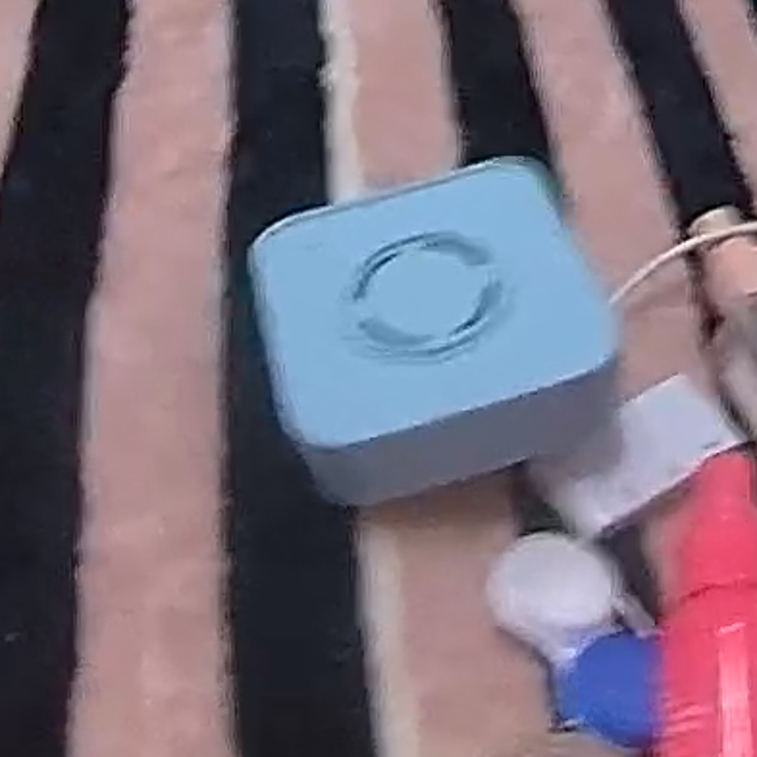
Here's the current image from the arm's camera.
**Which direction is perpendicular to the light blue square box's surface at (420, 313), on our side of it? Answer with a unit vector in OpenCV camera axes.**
[-0.15, -0.58, -0.80]

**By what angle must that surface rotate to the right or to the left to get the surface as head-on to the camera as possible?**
turn it right by 10°

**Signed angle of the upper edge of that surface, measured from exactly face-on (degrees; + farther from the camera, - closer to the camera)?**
39

